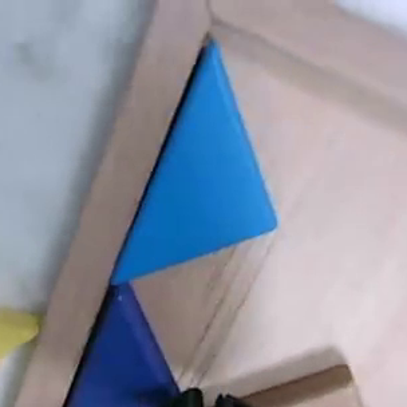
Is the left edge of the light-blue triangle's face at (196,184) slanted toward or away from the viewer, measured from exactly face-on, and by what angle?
Away from the viewer by 4 degrees
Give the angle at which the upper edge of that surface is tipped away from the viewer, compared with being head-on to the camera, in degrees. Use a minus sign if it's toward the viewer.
-9
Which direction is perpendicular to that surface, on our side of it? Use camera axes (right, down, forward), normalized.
[-0.06, 0.19, -0.98]
